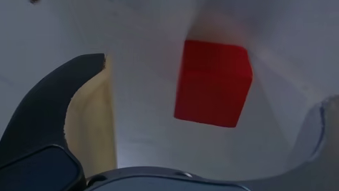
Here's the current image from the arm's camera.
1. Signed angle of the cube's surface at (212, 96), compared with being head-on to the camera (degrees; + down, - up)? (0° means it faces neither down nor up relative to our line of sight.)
33
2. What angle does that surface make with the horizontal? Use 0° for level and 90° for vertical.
3°
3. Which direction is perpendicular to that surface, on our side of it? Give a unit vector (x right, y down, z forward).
x=-0.05, y=0.53, z=-0.84
